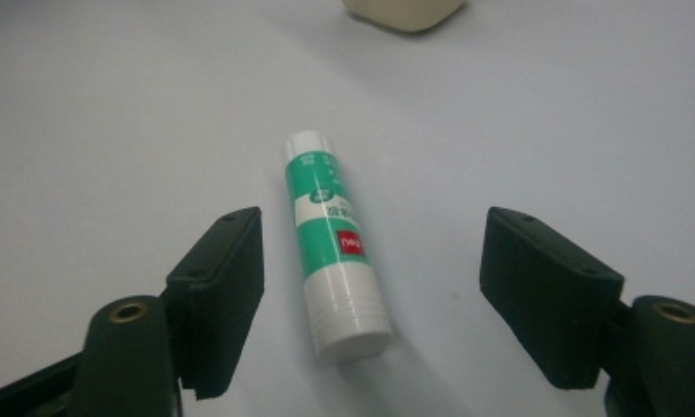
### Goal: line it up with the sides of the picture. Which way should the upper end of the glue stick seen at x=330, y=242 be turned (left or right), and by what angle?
Turn it 13 deg right.

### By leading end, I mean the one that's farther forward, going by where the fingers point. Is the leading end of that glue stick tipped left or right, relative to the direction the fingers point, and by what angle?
14 deg left.

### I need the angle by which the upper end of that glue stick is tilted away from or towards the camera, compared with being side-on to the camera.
34 deg away.

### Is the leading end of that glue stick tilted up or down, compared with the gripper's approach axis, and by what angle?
35 deg up.

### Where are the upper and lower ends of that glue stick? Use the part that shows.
x=305, y=131 and x=356, y=359

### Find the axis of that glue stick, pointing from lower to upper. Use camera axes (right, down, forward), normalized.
x=-0.22, y=-0.79, z=0.58

